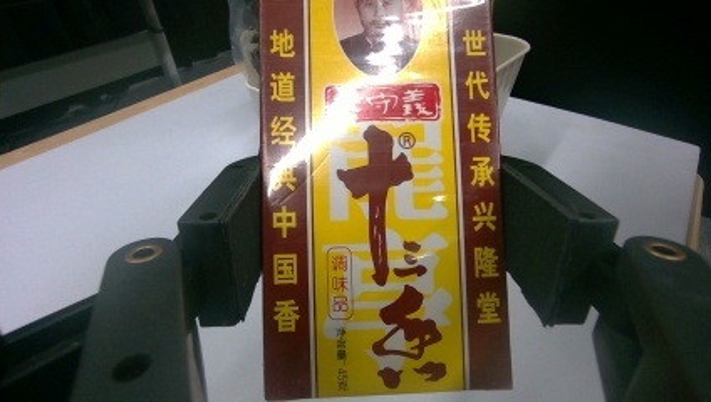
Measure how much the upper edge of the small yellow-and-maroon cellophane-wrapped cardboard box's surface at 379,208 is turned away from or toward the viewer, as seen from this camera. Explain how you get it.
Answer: Normal (right, down, forward): [0.05, -0.07, -1.00]
Result: 3 degrees away
